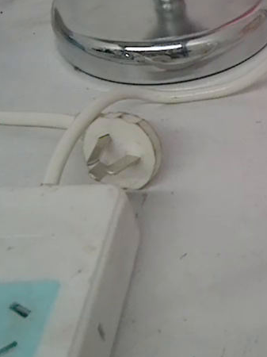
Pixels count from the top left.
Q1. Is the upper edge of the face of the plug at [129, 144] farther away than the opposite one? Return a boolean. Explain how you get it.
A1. Normal (right, down, forward): [-0.43, 0.27, -0.86]
Result: false

